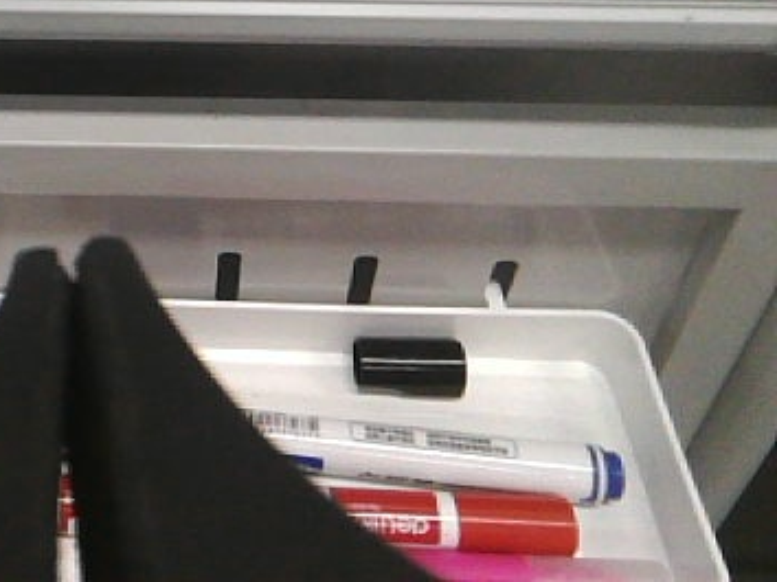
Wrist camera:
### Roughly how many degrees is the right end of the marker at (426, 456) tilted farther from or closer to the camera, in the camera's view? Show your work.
Ends: right (623, 477); left (247, 436)
Axis, left to right (right, down, forward): [1.00, 0.05, 0.09]
Result: Farther by 7°.

